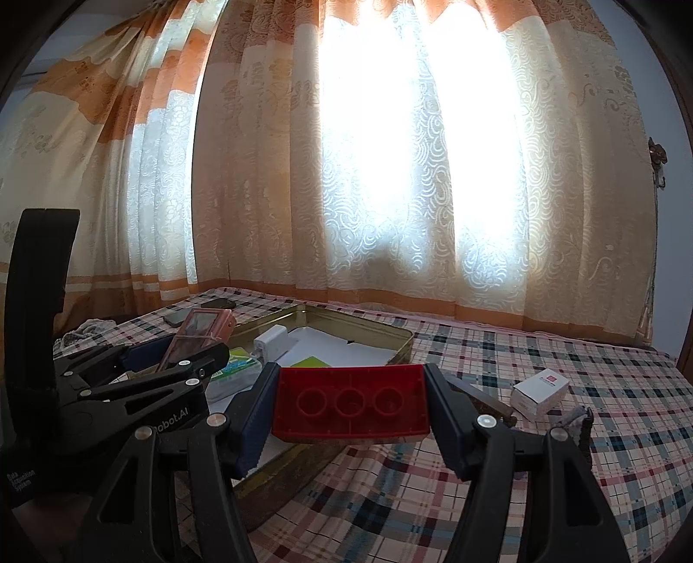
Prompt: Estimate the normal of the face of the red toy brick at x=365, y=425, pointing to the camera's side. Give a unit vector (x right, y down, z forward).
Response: x=-0.14, y=-0.63, z=-0.77

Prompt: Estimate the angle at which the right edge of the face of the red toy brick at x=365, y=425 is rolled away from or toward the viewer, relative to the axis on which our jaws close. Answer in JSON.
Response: {"direction": "toward", "degrees": 8}

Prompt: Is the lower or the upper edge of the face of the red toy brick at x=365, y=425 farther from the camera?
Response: The upper edge

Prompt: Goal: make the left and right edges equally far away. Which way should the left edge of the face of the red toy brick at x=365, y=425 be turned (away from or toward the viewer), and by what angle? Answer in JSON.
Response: {"turn": "toward", "degrees": 5}

